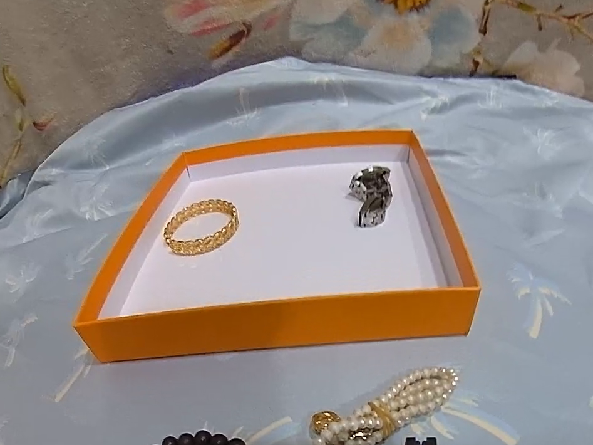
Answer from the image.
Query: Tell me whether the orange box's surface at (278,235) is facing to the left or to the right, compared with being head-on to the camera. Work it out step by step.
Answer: Normal (right, down, forward): x=-0.12, y=-0.82, z=-0.55
Result: Left.
